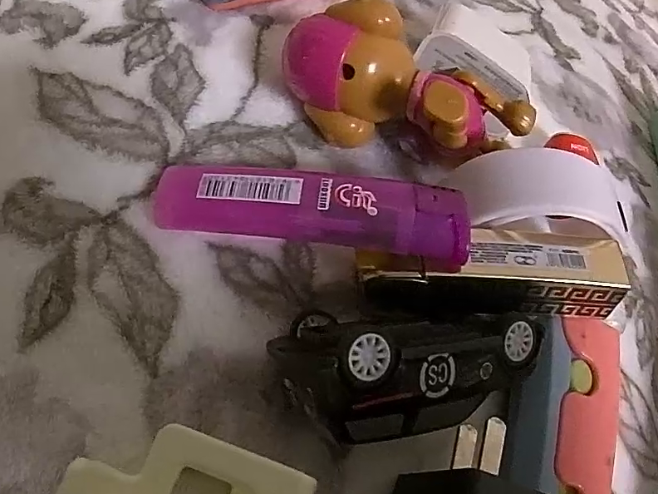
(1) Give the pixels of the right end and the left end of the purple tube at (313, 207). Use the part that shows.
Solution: (471, 230) and (153, 198)
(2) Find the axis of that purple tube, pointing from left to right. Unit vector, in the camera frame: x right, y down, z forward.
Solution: x=0.99, y=0.10, z=-0.09
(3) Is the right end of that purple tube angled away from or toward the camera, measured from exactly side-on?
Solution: Toward the camera.
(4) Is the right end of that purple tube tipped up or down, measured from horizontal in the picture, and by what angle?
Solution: Down by 6 deg.
